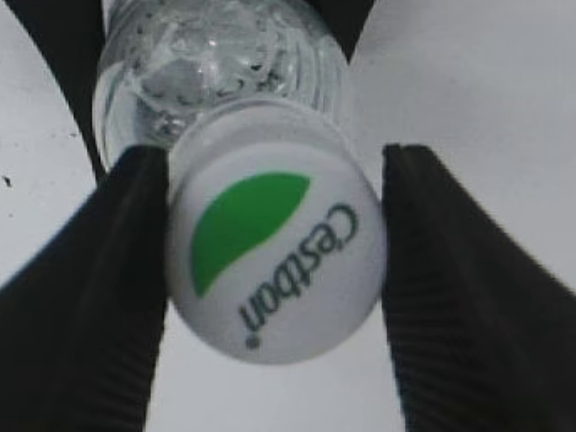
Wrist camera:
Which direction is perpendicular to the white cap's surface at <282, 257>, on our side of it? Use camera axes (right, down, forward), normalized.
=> (0.03, 0.37, -0.93)
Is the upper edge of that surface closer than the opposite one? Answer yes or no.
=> Yes.
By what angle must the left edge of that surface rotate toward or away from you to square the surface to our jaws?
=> 0°.
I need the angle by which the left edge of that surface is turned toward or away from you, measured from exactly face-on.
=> 1° toward.
